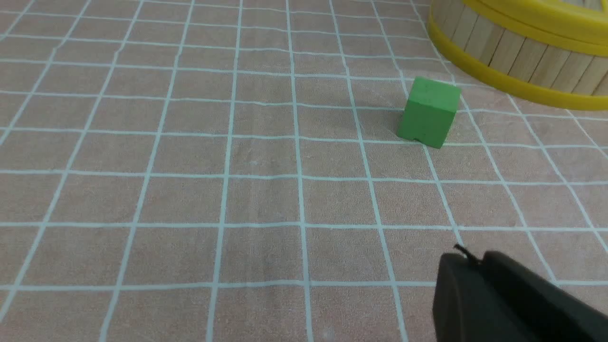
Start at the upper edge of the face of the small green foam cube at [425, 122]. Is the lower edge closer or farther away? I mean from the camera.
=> Farther away
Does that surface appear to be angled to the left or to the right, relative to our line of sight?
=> To the left
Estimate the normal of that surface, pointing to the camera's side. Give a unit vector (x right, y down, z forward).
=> (-0.36, 0.61, -0.70)
